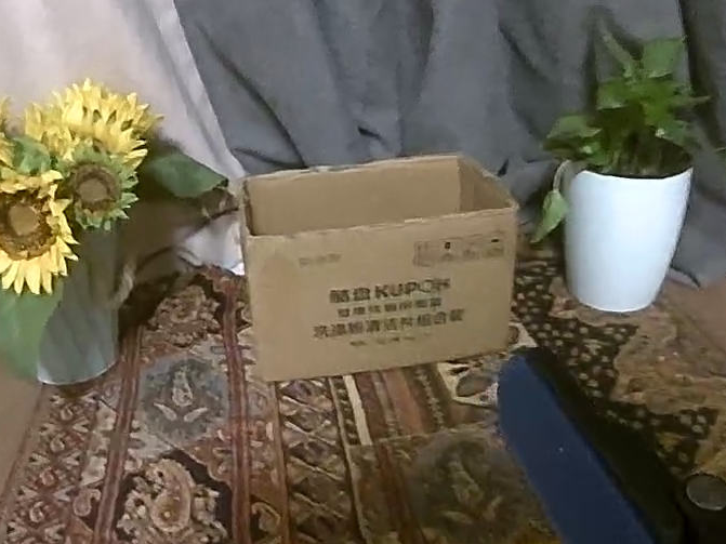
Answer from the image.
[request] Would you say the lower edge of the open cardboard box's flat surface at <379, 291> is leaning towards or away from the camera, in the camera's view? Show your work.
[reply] Normal (right, down, forward): x=0.16, y=0.51, z=-0.85
Result: away
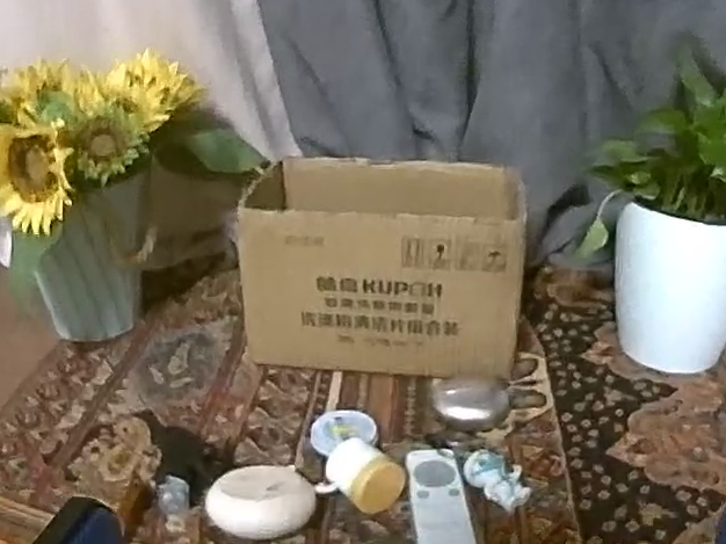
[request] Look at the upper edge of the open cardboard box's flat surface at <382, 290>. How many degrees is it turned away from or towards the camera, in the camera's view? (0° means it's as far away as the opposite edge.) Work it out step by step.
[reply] Normal (right, down, forward): x=-0.15, y=0.45, z=-0.88
Result: 29° towards
